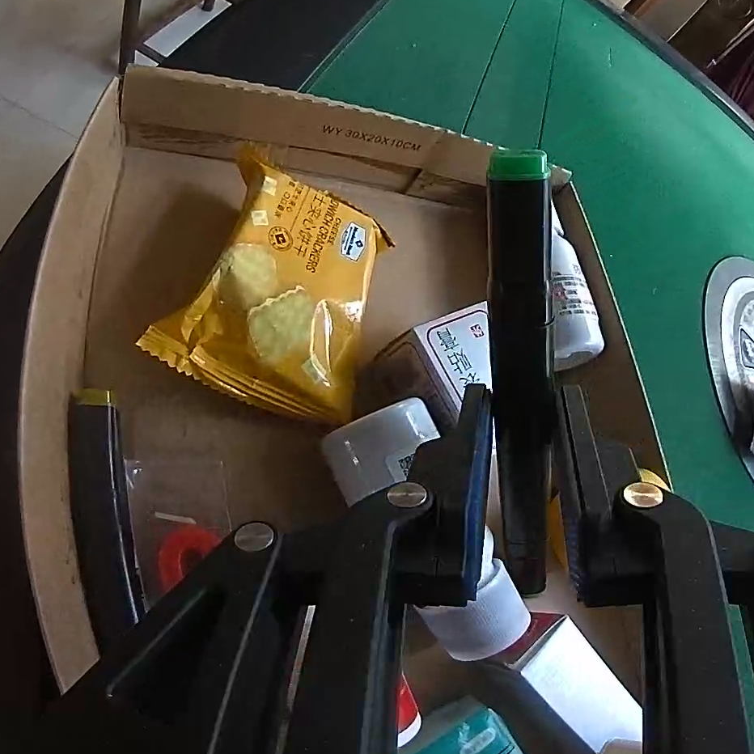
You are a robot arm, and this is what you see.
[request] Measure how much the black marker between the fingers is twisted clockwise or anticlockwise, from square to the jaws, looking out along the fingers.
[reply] 3 deg anticlockwise
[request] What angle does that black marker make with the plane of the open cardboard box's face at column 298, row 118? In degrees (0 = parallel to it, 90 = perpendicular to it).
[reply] 44 deg
